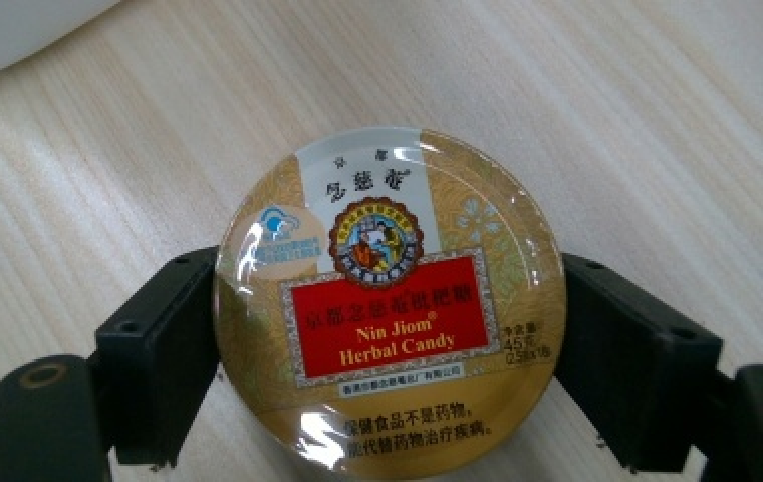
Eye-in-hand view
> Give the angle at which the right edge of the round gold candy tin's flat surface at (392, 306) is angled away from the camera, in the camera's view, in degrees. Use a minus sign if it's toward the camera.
6
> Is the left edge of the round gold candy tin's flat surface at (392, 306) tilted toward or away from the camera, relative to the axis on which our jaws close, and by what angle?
2° away
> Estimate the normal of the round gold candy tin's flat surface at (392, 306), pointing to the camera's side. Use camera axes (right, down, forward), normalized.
x=0.08, y=-0.05, z=-1.00
